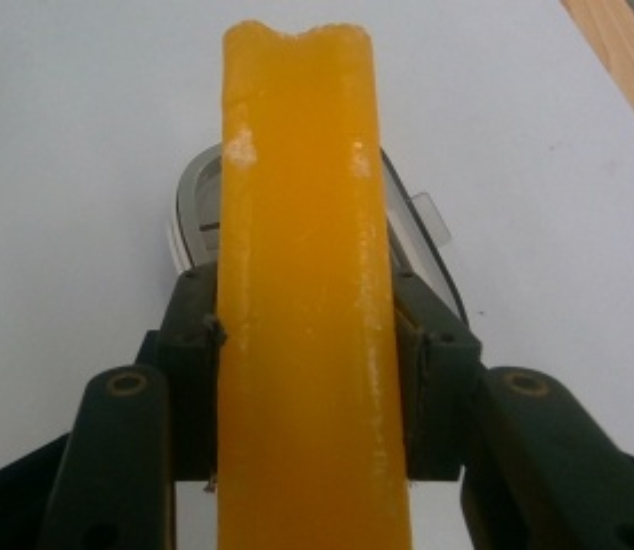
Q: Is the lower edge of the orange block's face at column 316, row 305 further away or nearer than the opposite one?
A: Nearer.
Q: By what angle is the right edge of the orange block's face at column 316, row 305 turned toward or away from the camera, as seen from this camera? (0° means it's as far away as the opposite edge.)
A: Away by 4 deg.
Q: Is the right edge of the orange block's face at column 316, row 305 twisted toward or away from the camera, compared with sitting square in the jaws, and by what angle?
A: Toward by 4 deg.
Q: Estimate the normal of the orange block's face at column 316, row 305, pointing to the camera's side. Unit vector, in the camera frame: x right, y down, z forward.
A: (0.06, -0.20, -0.98)
